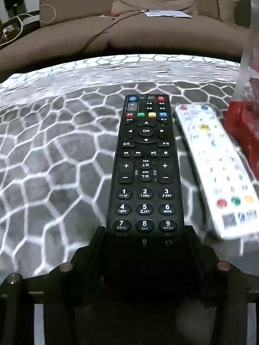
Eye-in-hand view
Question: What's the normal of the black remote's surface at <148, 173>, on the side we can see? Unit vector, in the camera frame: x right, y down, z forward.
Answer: x=-0.14, y=-0.58, z=-0.80

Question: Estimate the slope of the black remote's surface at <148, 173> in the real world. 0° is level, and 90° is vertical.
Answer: 4 degrees

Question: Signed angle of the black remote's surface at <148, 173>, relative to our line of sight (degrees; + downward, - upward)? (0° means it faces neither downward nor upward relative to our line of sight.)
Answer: -35

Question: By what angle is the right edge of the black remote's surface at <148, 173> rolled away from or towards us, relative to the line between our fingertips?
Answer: Towards us by 5 degrees

